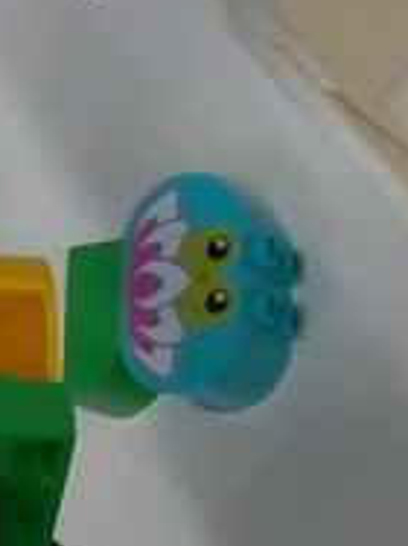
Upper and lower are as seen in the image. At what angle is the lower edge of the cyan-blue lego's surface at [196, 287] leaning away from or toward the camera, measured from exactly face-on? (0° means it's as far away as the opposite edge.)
16 deg toward
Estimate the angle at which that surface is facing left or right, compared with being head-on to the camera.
26 deg left
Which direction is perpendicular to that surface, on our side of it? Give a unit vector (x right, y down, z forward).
(-0.42, -0.26, -0.87)
